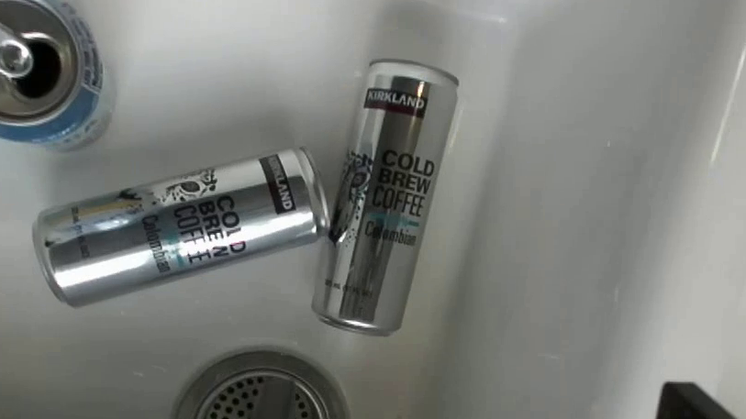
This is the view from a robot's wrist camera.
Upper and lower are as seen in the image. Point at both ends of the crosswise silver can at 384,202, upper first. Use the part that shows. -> 418,63 and 353,330
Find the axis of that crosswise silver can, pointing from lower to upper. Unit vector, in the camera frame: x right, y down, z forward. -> x=0.23, y=-0.97, z=-0.03
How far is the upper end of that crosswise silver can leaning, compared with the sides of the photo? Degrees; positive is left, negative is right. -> -14
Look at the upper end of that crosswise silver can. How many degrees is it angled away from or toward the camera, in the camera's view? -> Toward by 1 degree.
